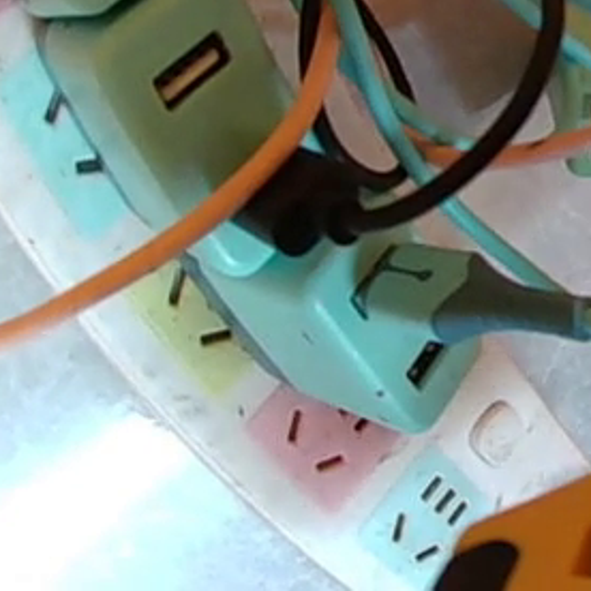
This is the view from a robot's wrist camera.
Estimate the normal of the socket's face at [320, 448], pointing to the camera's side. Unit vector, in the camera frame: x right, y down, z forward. x=0.47, y=0.27, z=-0.84
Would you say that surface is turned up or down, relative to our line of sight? Down
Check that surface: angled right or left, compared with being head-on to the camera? Right
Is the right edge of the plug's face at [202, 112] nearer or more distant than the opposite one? More distant
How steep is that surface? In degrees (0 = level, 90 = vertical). 8°
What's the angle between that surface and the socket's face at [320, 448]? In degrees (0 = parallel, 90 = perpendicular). 8°
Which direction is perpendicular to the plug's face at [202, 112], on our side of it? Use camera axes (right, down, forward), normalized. x=0.38, y=0.19, z=-0.91
